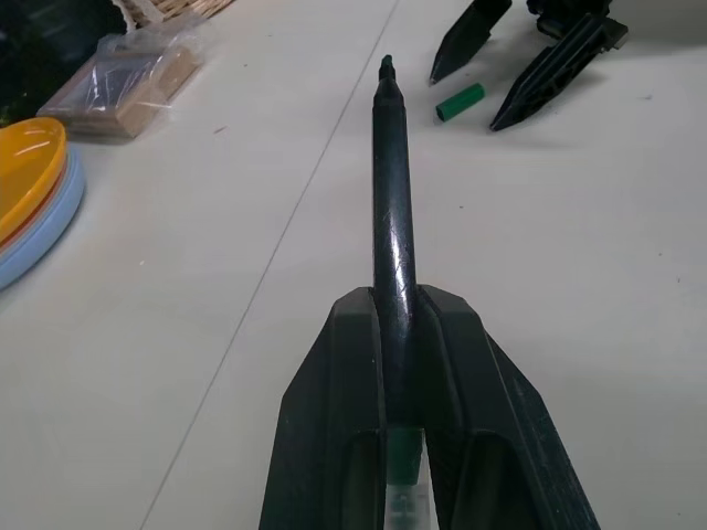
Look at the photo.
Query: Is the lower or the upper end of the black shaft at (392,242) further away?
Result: Upper.
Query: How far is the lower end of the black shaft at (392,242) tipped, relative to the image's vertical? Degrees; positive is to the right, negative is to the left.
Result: 2
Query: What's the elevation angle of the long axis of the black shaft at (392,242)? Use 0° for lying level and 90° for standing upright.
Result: 7°.
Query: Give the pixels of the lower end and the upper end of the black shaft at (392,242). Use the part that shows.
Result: (399,422) and (385,56)
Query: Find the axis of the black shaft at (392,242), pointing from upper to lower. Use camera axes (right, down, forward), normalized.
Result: (-0.01, 0.89, -0.47)
